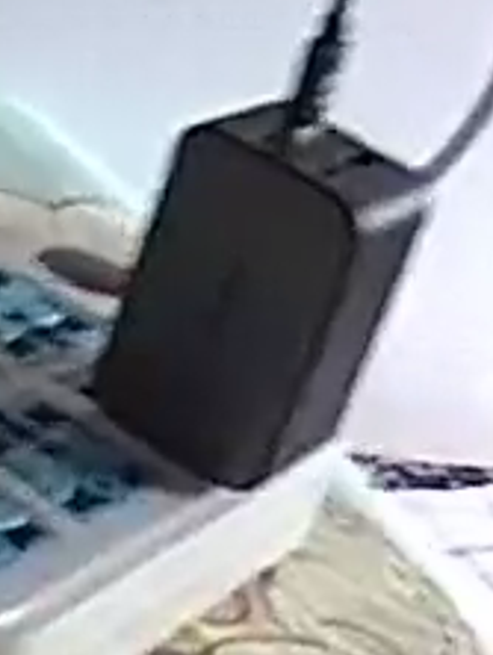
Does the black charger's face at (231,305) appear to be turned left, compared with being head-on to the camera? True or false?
true
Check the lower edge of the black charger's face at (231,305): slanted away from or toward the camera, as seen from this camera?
away
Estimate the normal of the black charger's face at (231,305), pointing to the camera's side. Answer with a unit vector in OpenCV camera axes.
x=-0.42, y=0.21, z=-0.88
